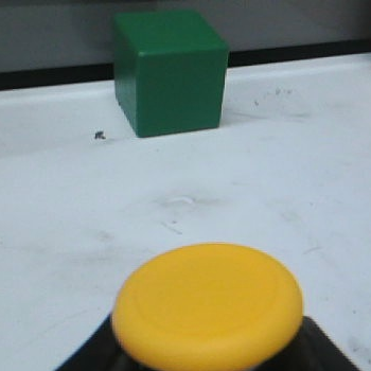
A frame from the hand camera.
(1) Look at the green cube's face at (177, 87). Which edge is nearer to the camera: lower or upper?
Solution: Upper
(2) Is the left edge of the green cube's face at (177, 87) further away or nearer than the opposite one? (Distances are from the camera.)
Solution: Nearer
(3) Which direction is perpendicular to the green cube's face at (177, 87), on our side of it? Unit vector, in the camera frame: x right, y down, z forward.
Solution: (0.32, 0.61, -0.72)
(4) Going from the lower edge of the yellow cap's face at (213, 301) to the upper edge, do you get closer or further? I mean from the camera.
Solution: Further
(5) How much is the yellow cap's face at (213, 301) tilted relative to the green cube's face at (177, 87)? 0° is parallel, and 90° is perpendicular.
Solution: 81°
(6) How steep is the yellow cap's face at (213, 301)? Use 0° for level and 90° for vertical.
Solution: 9°
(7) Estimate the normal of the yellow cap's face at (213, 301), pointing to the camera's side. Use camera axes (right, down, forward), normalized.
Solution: (-0.02, -0.86, -0.51)
